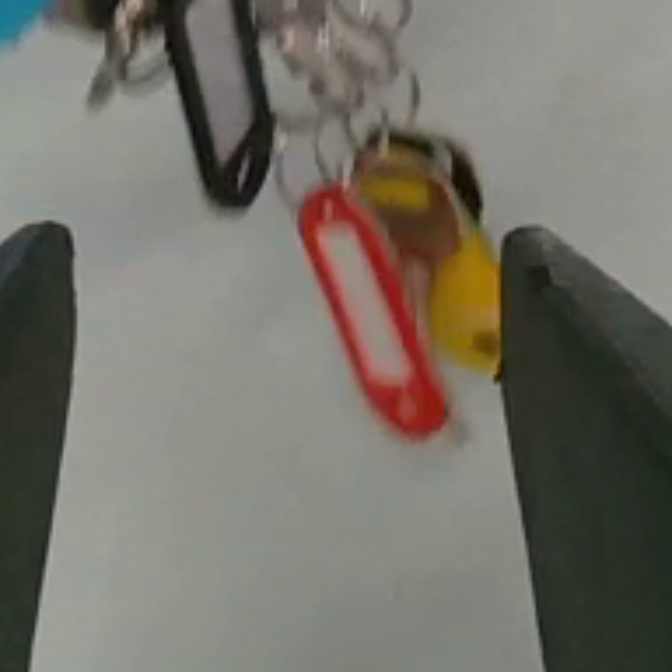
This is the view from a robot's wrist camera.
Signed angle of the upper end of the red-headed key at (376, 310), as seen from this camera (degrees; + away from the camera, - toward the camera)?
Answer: -22
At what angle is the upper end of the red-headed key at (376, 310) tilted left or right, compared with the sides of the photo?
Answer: 18 degrees left
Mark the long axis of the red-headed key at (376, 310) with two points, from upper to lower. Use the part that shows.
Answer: (333, 183) and (419, 440)
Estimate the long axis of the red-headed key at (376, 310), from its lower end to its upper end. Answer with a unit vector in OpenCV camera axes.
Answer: (-0.30, -0.88, -0.37)
